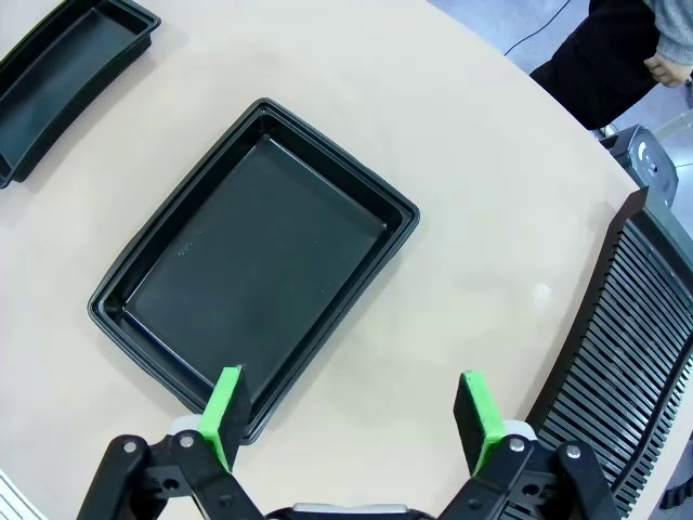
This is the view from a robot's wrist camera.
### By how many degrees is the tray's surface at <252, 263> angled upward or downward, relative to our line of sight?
9° upward

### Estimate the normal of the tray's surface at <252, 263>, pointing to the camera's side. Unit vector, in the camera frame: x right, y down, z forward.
[0.15, -0.17, -0.97]

